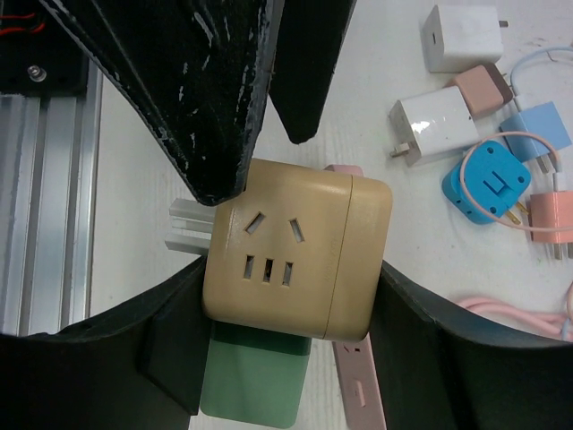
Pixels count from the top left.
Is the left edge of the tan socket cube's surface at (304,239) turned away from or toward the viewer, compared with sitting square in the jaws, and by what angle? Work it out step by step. Normal (right, down, forward): x=-0.04, y=-0.01, z=-1.00
Line between the fingertips: x=1.00, y=0.00, z=-0.02
Result: 1° away
